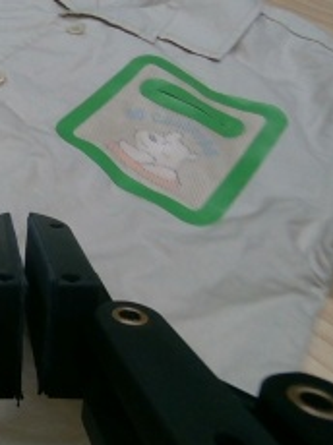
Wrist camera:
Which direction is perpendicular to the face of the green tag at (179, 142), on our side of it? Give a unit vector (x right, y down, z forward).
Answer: (0.36, -0.56, -0.75)
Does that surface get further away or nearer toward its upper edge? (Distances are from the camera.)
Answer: Further away.
